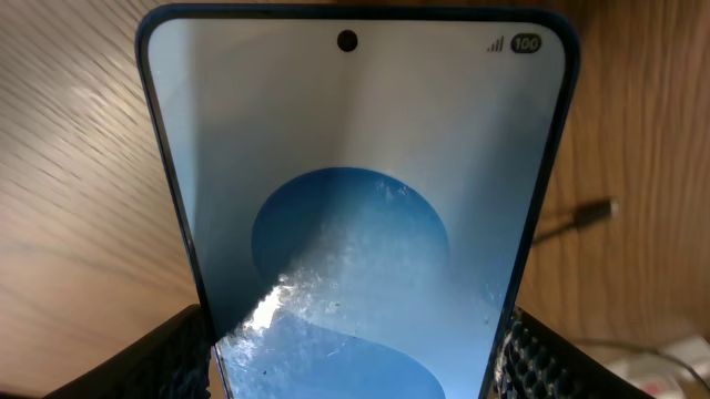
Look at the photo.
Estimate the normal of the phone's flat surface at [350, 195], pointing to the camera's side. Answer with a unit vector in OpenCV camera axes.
(-0.05, 0.44, -0.90)
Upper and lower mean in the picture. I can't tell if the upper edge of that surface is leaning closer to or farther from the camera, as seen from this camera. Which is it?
closer
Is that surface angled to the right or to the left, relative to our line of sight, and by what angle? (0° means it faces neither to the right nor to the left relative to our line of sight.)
left by 4 deg
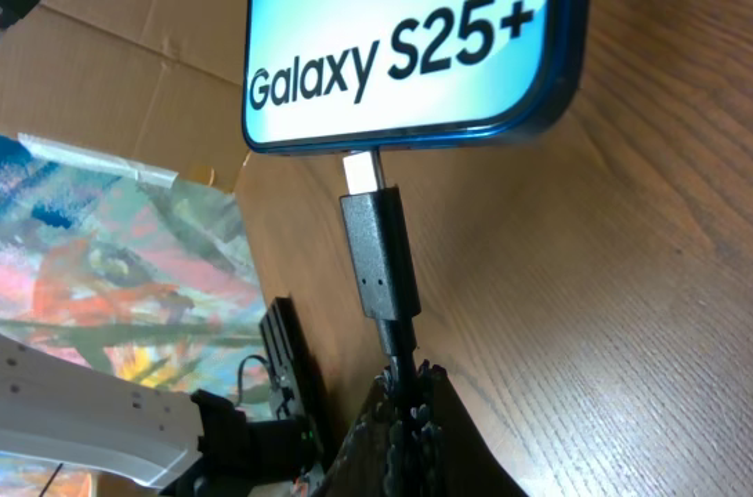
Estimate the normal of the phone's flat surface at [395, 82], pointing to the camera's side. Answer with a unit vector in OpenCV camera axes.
(-0.66, 0.03, -0.75)
